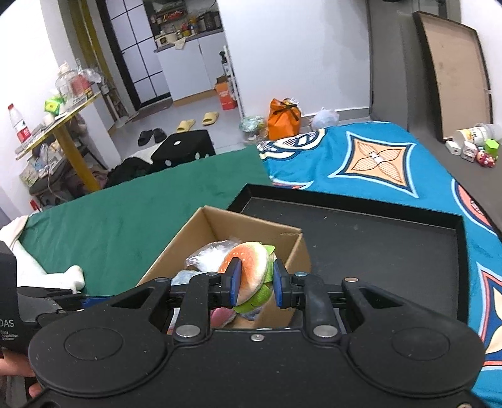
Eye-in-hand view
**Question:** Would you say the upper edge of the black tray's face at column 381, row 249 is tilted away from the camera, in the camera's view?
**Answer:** Yes.

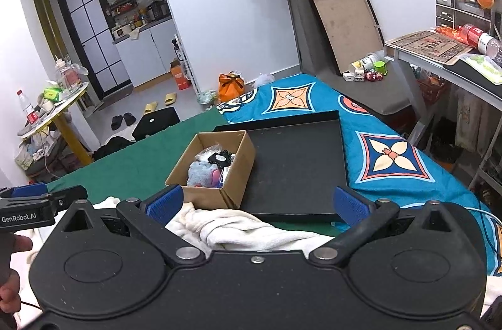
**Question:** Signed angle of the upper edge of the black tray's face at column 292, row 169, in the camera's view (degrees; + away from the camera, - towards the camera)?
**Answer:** 42

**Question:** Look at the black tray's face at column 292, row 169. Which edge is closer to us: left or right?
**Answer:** Right.

